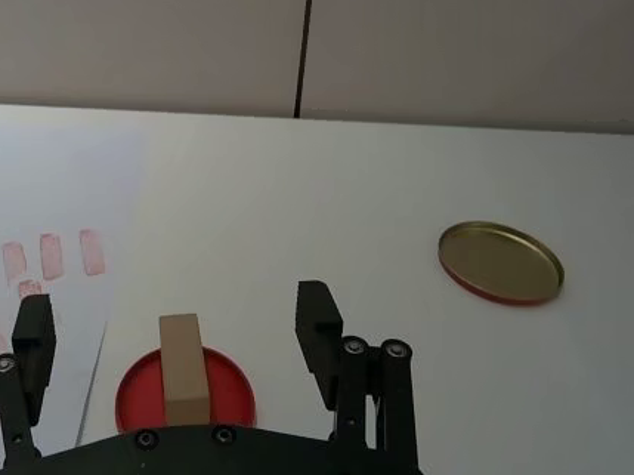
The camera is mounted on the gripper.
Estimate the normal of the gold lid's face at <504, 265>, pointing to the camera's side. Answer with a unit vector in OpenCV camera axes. x=0.15, y=-0.72, z=-0.68
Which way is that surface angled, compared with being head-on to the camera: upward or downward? Upward
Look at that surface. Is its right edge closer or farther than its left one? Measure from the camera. Farther
